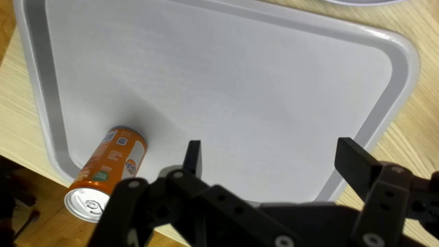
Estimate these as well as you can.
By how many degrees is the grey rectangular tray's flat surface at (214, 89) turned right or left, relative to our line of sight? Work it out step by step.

Normal (right, down, forward): x=-0.05, y=0.55, z=-0.83
Result: Left by 5°

